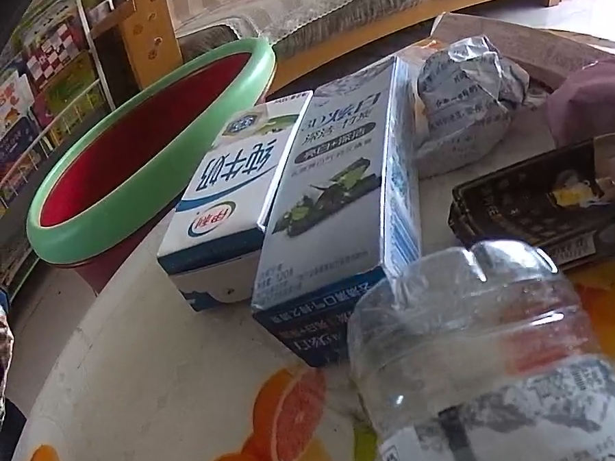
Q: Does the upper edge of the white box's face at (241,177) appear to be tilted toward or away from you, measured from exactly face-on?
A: Away
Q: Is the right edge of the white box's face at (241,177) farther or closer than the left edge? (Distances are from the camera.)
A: Closer
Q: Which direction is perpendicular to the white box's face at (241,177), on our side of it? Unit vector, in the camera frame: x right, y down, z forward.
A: (-0.32, -0.71, -0.63)
